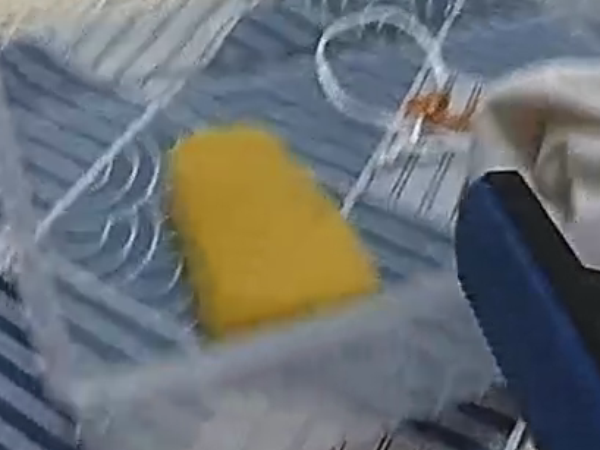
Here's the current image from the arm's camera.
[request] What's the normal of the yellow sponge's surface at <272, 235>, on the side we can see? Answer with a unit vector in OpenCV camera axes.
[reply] (0.07, -0.59, -0.80)
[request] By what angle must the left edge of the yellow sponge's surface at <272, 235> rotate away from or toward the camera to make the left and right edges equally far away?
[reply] Turn it 3 deg away from the camera.
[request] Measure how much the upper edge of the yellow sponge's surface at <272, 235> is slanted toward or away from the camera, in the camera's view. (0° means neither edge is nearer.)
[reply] 36 deg away from the camera.
